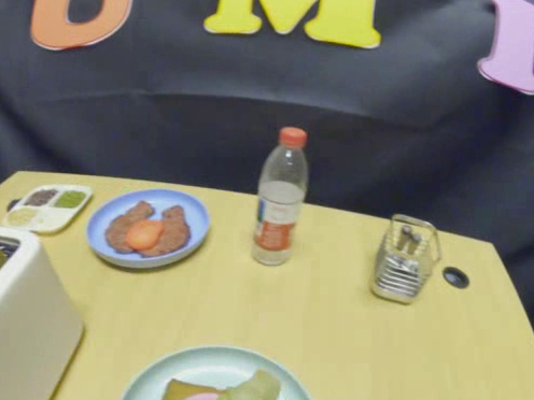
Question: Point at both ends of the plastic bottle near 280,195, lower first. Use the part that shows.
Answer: 268,264 and 293,127

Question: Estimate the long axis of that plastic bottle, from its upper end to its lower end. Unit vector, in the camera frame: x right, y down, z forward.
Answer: (-0.13, 0.90, 0.42)

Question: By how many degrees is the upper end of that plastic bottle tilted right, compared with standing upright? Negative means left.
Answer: 0

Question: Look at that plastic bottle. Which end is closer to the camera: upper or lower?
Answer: the upper end

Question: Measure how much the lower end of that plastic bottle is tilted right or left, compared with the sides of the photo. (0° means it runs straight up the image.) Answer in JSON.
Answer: {"direction": "left", "degrees": 10}

